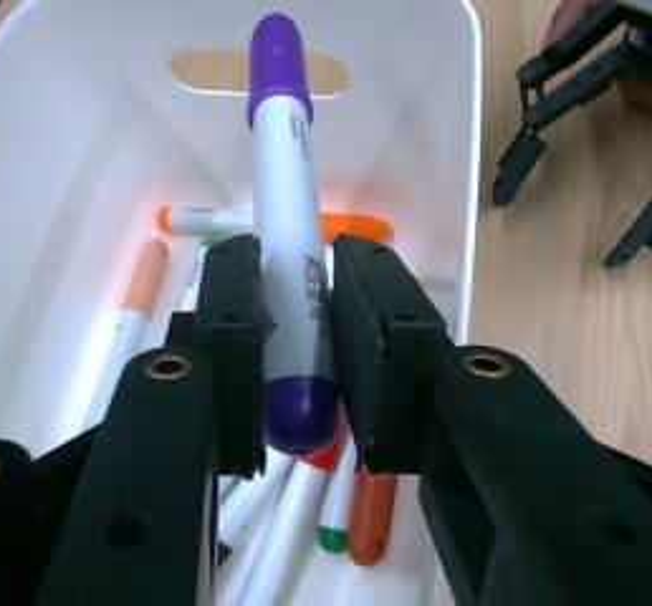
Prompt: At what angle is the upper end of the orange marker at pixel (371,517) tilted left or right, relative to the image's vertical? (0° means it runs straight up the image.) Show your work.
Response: Ends: upper (378,471); lower (364,565)
Result: right by 9°

